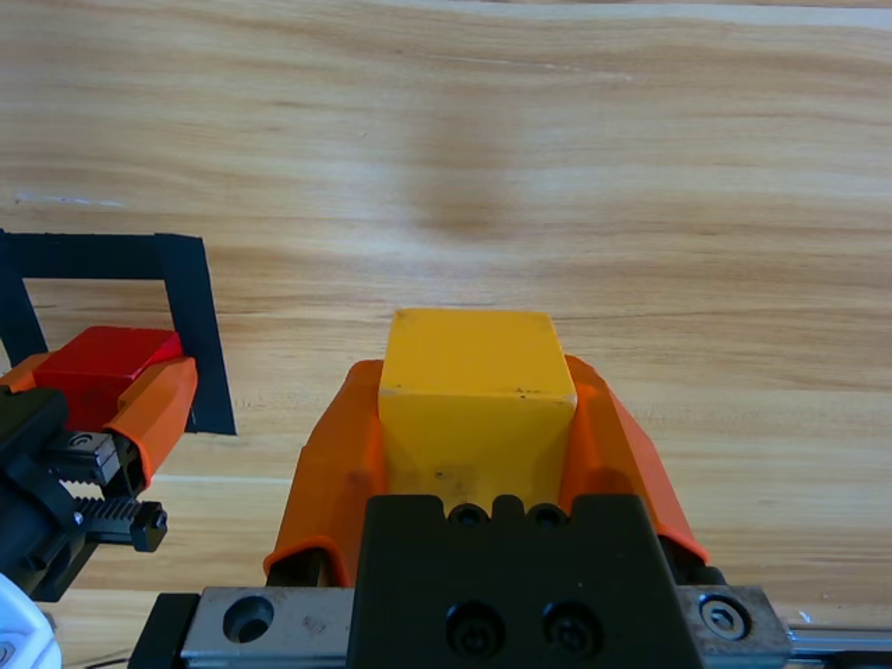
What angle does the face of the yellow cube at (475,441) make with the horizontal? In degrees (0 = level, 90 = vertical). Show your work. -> Normal (right, down, forward): [-0.02, 0.49, -0.87]
Up: [0.00, 0.45, -0.89]
Result: 3°.
